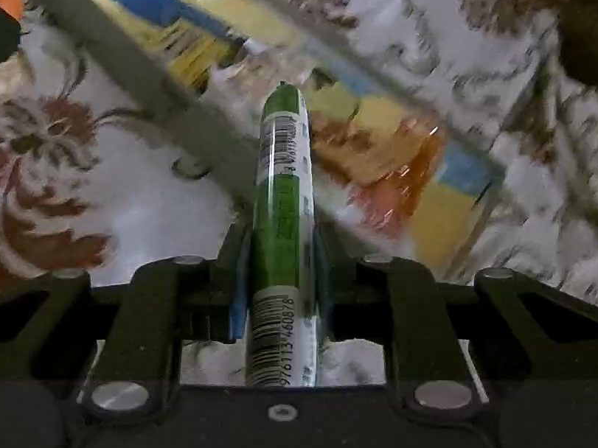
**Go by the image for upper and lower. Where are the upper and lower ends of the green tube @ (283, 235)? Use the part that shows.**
(283, 83) and (282, 386)

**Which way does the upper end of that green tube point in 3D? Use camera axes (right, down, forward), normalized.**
x=-0.02, y=-0.75, z=0.67

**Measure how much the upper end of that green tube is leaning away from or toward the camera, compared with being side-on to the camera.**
away by 44°

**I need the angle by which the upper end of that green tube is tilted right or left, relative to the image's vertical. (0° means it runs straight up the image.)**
0°

